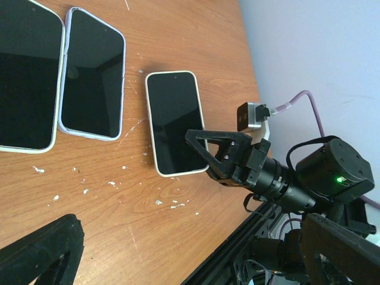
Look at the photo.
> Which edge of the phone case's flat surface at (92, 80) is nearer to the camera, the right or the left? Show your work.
Normal (right, down, forward): [0.79, -0.16, -0.59]
Result: left
